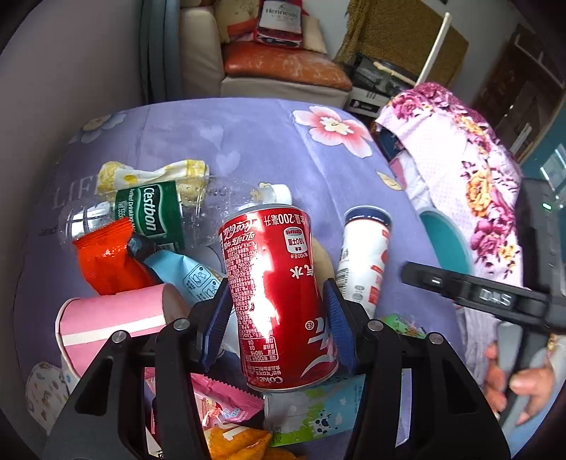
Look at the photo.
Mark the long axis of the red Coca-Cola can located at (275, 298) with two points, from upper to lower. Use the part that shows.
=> (261, 204) and (291, 390)
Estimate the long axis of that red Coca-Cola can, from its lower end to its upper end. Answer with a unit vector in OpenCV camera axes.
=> [-0.17, -0.94, 0.31]
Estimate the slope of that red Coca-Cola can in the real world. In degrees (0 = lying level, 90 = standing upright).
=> 9°
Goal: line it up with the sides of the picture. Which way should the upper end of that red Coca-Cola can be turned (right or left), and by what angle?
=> turn it 9° right
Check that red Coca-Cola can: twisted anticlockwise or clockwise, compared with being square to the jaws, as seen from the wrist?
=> anticlockwise
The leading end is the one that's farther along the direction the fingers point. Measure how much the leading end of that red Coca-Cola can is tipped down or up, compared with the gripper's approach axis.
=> 56° up
